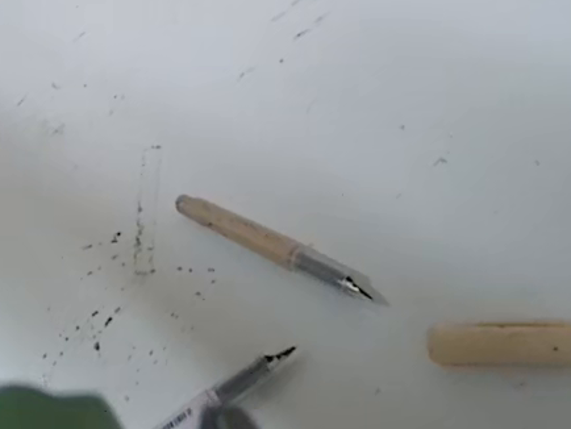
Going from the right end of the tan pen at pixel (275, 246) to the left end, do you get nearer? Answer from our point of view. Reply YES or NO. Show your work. Ends: left (177, 200); right (383, 296)
Axis, right to left (right, down, forward): (-0.77, -0.28, 0.58)
Result: NO
